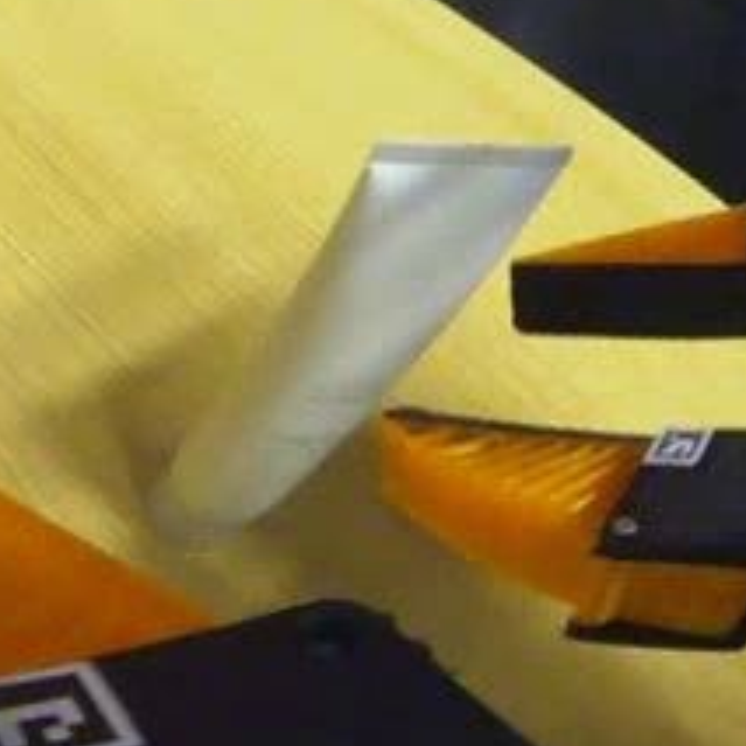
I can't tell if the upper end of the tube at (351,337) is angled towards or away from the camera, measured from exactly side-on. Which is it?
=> towards
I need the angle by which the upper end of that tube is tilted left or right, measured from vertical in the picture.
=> right by 39 degrees
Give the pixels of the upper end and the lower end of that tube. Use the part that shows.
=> (502,118) and (167,537)
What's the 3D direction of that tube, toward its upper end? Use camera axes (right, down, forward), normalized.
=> [0.47, -0.60, -0.65]
